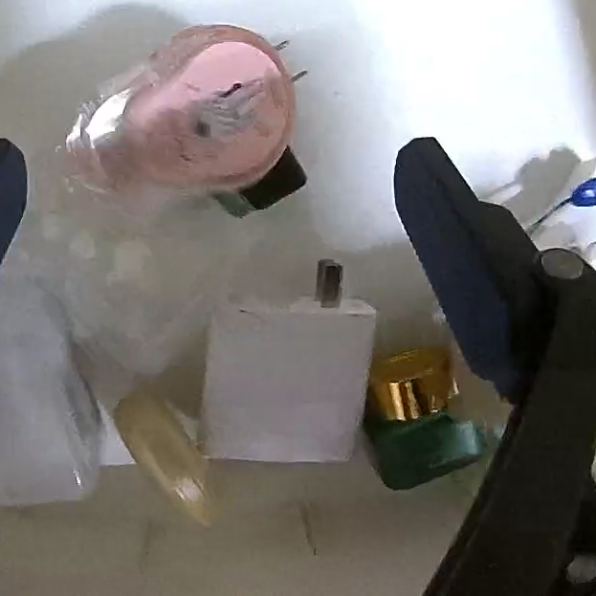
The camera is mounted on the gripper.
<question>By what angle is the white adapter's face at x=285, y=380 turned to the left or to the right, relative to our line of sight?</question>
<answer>7 degrees right</answer>
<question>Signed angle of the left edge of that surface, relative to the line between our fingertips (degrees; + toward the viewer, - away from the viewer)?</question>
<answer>-2</answer>
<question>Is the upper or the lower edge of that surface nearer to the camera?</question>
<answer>Upper</answer>
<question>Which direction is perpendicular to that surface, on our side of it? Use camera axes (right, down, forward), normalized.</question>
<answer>[0.14, 0.18, -0.97]</answer>
